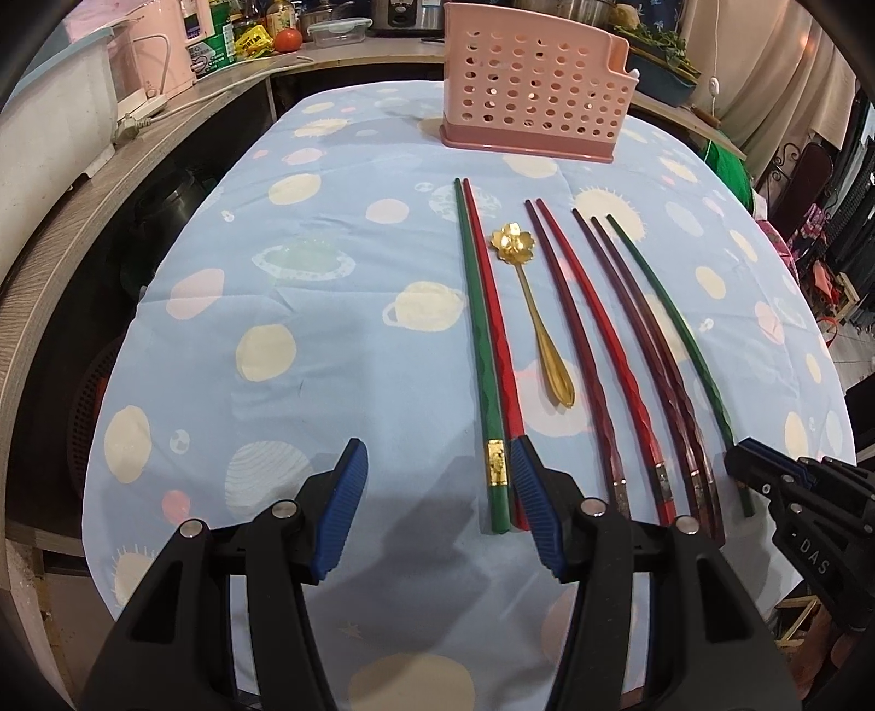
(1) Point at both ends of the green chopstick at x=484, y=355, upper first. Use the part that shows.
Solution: x=457, y=178 and x=501, y=533
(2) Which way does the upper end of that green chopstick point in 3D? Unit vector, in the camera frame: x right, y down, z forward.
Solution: (-0.04, -0.87, 0.50)
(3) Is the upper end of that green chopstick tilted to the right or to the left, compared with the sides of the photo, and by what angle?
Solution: left by 7°
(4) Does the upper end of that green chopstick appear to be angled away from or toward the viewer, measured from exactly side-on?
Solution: away
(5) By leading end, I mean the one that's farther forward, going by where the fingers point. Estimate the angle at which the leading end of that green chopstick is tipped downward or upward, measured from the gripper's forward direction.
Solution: up by 45°
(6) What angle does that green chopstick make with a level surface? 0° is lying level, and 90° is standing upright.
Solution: 1°
